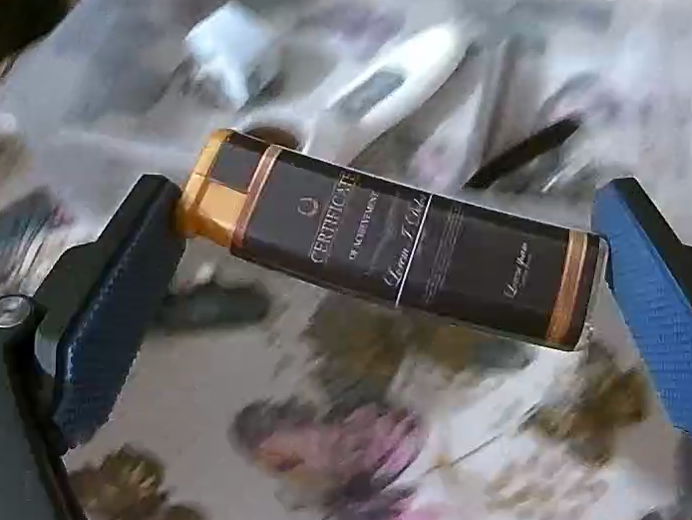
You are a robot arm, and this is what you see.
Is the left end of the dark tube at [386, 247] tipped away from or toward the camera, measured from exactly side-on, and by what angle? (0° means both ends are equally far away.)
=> 1° away from the camera
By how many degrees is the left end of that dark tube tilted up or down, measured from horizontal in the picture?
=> 17° up
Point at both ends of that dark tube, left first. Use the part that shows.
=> [186, 177] and [590, 301]
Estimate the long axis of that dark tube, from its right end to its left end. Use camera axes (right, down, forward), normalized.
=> [-0.95, -0.31, 0.07]
